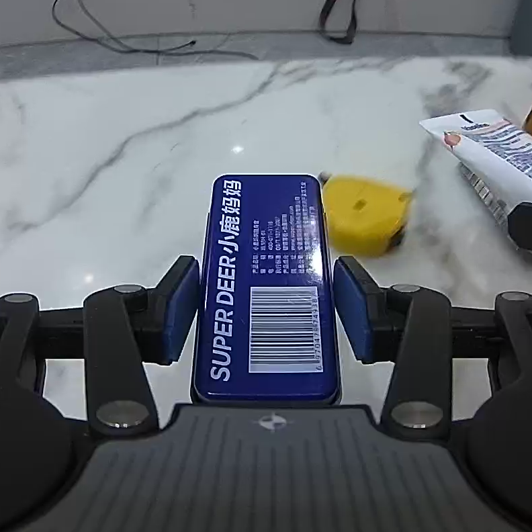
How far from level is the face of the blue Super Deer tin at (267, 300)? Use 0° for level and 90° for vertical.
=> 6 deg.
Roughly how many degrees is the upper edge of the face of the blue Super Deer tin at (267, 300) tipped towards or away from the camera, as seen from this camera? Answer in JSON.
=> {"direction": "away", "degrees": 33}
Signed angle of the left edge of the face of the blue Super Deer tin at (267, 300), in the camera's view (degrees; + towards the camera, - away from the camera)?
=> -2
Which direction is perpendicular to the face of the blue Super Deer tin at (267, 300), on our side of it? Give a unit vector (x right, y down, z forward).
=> x=-0.03, y=-0.60, z=-0.80
